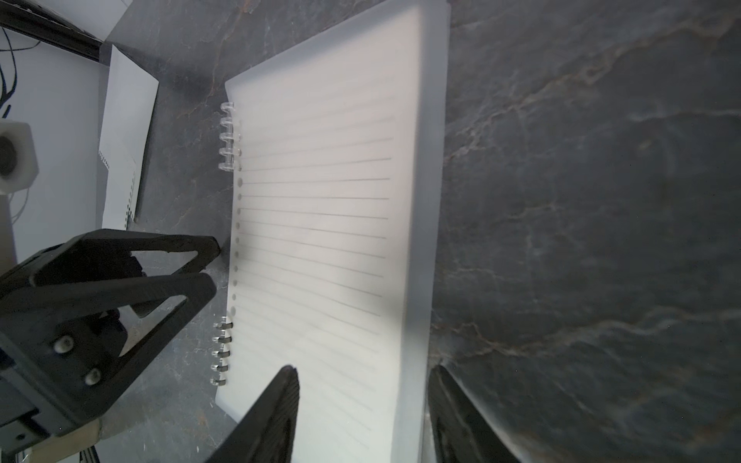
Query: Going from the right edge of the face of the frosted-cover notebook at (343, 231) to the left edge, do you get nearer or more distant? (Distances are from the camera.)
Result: More distant
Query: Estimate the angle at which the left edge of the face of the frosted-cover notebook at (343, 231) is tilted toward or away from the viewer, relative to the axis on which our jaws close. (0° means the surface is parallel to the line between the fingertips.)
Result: Away by 35°
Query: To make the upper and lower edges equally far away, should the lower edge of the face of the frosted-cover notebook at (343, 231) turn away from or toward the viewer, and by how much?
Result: Turn it away from the viewer by 1°
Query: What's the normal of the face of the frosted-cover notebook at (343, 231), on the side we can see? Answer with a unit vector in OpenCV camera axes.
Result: [-0.56, -0.01, -0.83]
